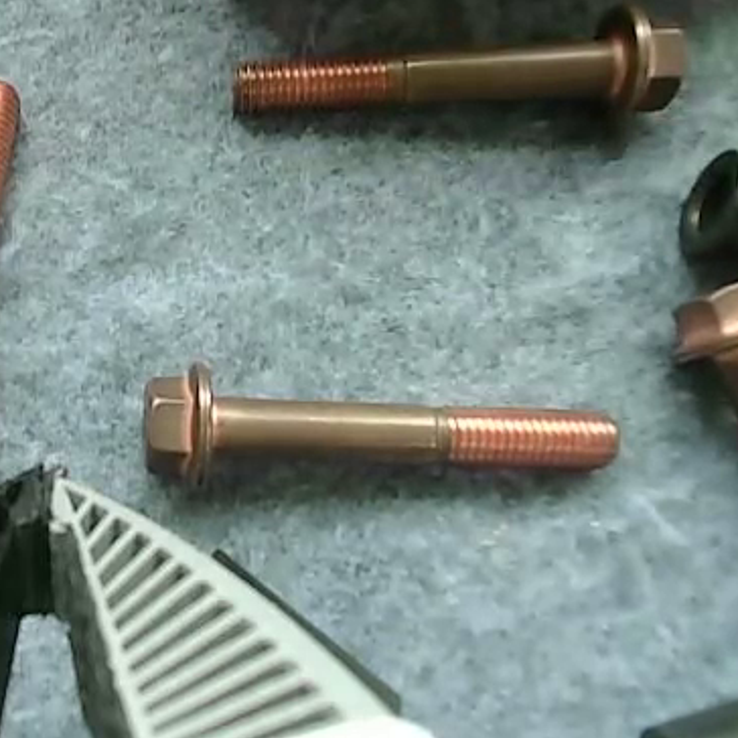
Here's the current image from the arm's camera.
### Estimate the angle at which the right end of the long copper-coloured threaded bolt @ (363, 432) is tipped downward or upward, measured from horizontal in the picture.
downward by 3 degrees

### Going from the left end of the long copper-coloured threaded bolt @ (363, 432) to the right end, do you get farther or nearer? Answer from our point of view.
farther

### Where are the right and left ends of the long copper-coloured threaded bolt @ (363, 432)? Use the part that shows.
(617, 444) and (144, 422)

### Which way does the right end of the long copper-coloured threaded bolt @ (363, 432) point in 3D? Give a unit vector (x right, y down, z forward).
(0.94, 0.05, 0.34)

